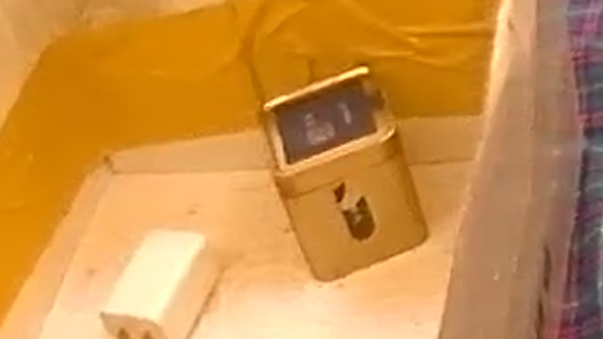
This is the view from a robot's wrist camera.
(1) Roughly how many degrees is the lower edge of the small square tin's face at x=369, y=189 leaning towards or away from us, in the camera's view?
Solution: 36 degrees away from us
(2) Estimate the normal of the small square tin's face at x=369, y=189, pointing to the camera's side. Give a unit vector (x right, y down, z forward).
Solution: (0.14, 0.56, -0.82)
